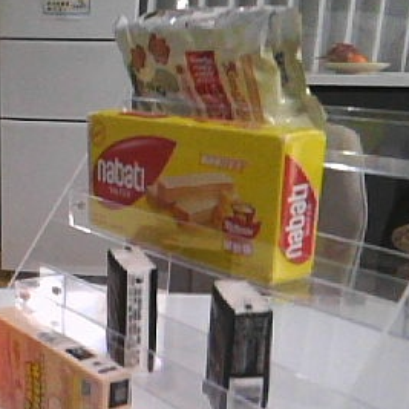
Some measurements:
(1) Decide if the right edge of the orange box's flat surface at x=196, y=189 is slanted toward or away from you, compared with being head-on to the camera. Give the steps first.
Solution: Normal (right, down, forward): x=-0.72, y=0.11, z=-0.69
Result: Toward me.
